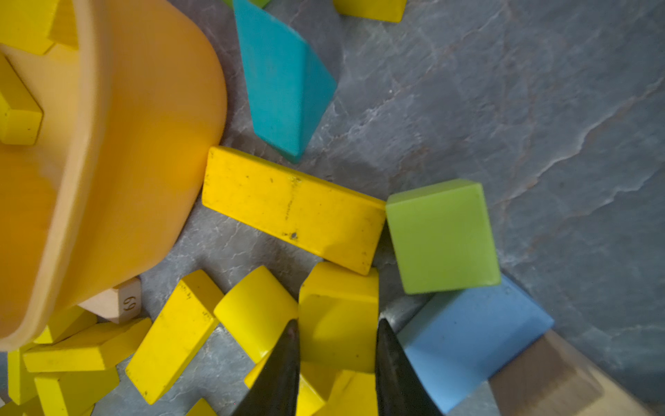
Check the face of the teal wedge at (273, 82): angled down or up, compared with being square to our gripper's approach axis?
down
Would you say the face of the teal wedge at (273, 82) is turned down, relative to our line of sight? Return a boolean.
true
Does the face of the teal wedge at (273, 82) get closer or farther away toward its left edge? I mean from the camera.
farther away
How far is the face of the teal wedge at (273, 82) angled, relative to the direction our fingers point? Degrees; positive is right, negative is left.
-34
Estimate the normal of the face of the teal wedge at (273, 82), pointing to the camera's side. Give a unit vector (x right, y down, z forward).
(-0.53, 0.70, -0.48)
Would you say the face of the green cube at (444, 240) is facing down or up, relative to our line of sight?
down
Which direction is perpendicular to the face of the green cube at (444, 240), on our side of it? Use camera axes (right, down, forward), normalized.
(-0.29, 0.15, -0.94)
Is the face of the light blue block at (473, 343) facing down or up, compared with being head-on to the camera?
down
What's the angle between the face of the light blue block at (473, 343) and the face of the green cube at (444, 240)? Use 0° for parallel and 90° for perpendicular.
1°
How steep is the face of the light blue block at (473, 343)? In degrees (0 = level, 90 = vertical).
1°
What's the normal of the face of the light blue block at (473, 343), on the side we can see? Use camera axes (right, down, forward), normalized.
(-0.27, 0.15, -0.95)
